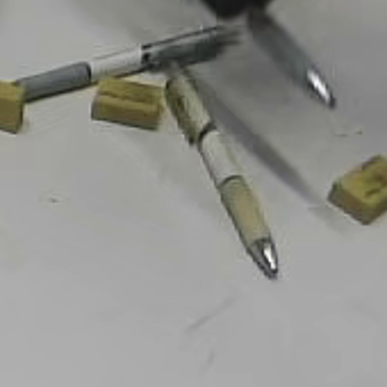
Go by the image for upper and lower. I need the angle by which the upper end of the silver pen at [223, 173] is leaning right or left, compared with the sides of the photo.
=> left by 28 degrees
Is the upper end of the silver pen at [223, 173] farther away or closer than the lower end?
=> farther away
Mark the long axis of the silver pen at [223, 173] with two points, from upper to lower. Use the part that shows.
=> [169, 71] and [278, 275]
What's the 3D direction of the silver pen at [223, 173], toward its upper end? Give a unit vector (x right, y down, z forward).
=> (-0.33, -0.69, 0.65)
